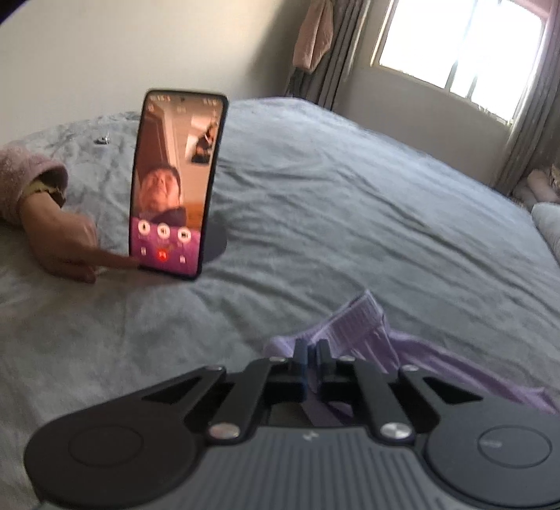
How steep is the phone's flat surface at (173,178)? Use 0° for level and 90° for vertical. 76°
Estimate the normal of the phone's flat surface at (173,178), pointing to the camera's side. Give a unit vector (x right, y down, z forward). (-0.01, 0.37, -0.93)
